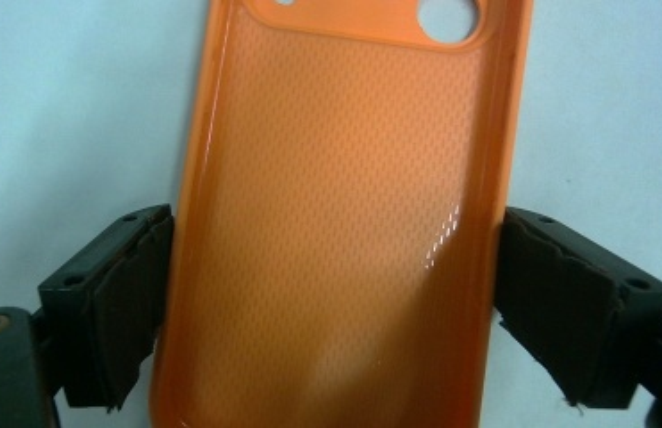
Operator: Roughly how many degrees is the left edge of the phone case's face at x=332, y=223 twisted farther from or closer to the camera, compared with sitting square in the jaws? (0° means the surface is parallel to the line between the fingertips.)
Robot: 2° farther.
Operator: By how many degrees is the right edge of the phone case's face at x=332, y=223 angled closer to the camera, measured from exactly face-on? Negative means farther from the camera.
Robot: -4
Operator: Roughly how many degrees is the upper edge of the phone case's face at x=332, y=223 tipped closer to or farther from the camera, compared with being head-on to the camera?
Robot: 2° farther.
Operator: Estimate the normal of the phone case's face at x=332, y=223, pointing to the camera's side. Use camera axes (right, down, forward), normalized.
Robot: (0.06, -0.05, -1.00)
